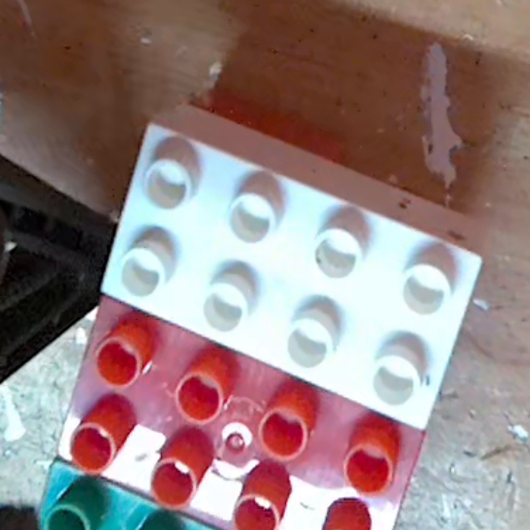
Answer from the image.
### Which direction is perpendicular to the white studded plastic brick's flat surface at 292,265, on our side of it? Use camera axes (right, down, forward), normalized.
x=-0.19, y=0.25, z=-0.95

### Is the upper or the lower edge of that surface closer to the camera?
upper

